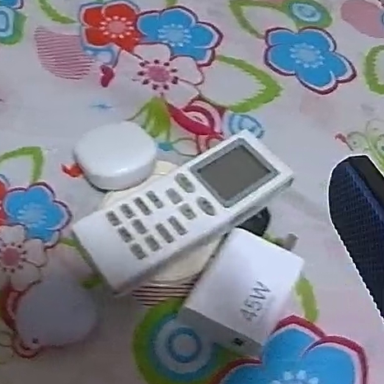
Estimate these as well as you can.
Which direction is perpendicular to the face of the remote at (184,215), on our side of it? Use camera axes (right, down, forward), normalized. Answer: [0.05, -0.55, -0.83]
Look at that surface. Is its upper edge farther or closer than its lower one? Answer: Farther
